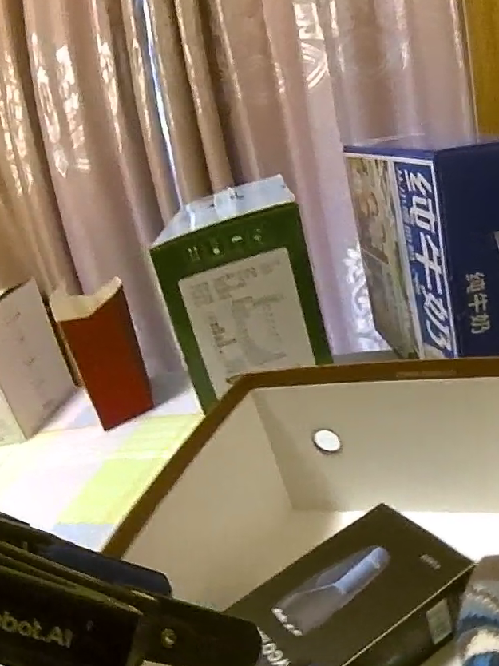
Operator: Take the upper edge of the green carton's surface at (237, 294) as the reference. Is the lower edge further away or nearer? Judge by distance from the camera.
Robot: Further away.
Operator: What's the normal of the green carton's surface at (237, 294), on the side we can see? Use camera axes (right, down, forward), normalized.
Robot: x=0.01, y=0.33, z=-0.94
